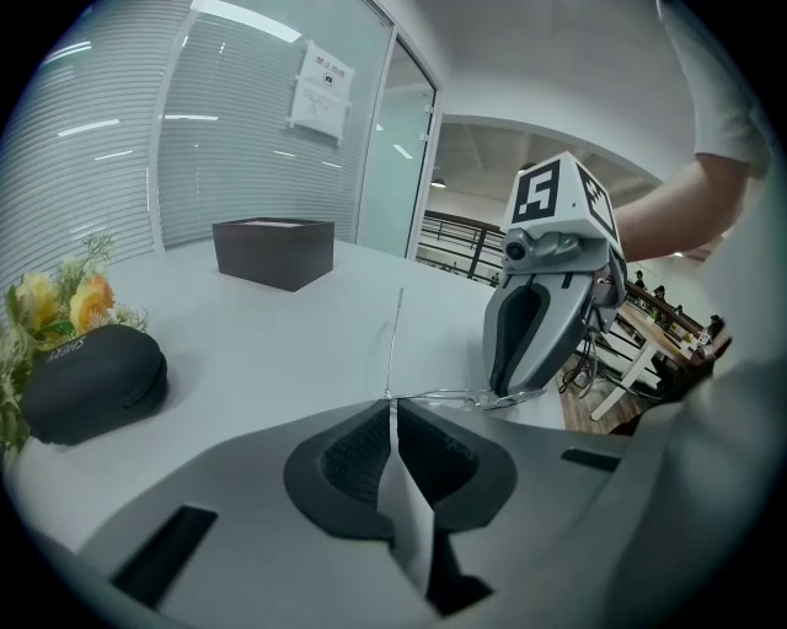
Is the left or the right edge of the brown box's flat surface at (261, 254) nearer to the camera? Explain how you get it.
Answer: Normal (right, down, forward): x=-0.20, y=0.46, z=-0.87
Result: Right.
